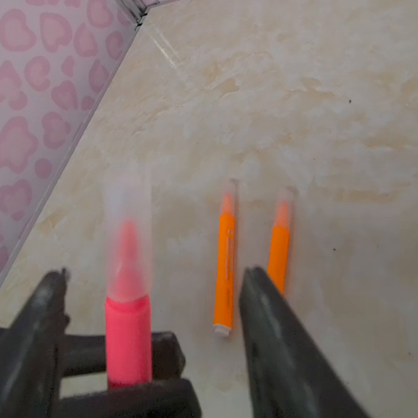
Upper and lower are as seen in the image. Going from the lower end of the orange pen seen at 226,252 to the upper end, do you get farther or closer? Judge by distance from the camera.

farther

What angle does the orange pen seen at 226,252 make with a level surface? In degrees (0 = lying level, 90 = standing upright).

1 degree

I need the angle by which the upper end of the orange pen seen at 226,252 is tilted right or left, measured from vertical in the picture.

right by 2 degrees

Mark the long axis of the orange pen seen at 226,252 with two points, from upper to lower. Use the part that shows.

229,179 and 222,336

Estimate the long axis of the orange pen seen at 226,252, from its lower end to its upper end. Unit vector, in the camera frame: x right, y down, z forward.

[0.09, -0.87, 0.48]

